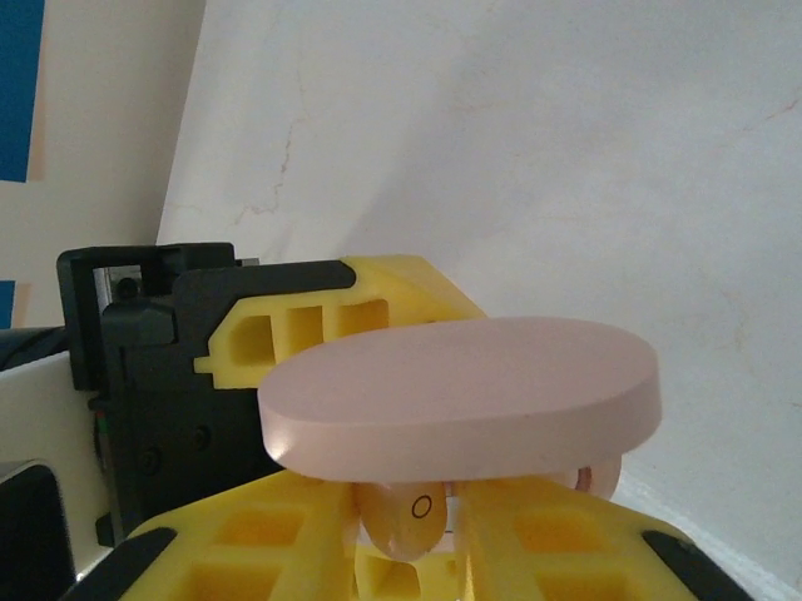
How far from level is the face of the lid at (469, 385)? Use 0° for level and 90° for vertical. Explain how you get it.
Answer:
Normal (right, down, forward): (-0.11, -0.96, -0.25)
Up: (-0.60, 0.05, -0.80)
Result: 78°
